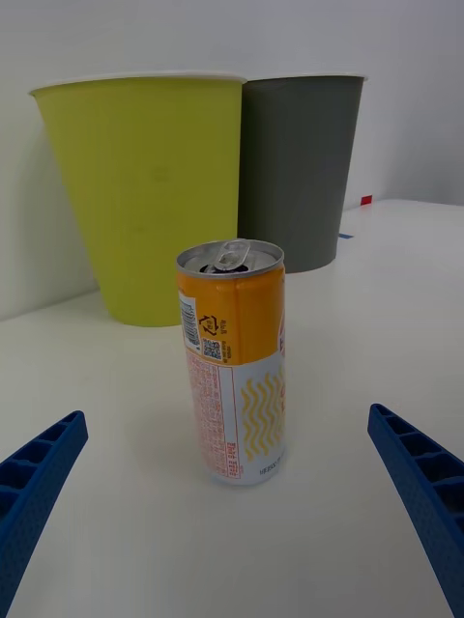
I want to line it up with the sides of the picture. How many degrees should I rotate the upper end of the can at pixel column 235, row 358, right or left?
turn it 3° right
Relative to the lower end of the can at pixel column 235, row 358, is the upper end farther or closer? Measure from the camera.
closer
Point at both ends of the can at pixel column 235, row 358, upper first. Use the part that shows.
column 230, row 240 and column 242, row 484
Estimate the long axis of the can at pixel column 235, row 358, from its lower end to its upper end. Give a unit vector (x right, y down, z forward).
x=-0.05, y=-0.90, z=-0.43
